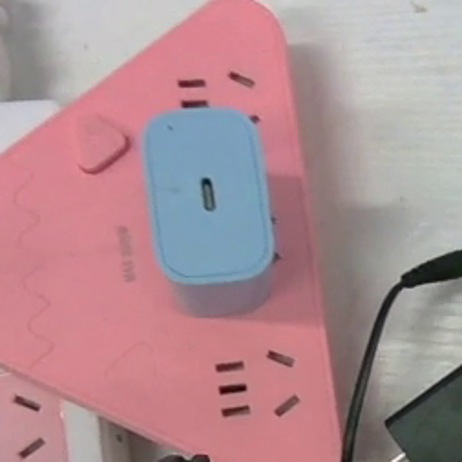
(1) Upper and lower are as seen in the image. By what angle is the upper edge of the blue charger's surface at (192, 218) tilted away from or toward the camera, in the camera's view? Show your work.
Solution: Normal (right, down, forward): x=-0.24, y=-0.19, z=-0.95
Result: 12 degrees away
